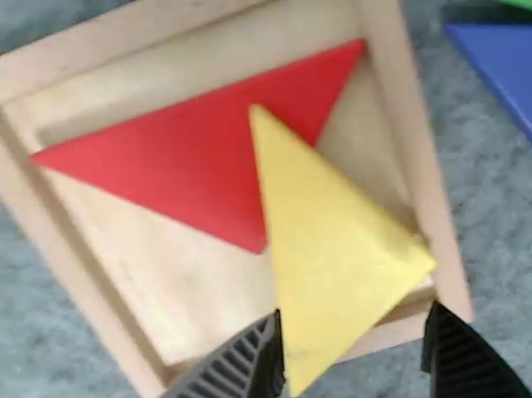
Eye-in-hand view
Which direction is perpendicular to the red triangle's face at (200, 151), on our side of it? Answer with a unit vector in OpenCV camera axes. x=-0.13, y=0.38, z=-0.92
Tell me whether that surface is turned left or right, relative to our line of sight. left
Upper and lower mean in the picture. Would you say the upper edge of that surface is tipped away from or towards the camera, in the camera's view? towards
